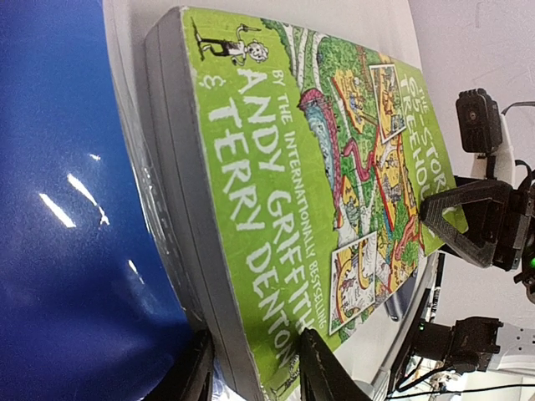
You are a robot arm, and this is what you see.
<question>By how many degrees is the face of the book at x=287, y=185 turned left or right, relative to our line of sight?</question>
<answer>48° right</answer>
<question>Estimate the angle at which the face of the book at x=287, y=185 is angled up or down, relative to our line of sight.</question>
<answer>0°</answer>
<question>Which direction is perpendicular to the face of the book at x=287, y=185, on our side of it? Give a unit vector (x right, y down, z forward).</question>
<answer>x=0.69, y=0.04, z=-0.72</answer>
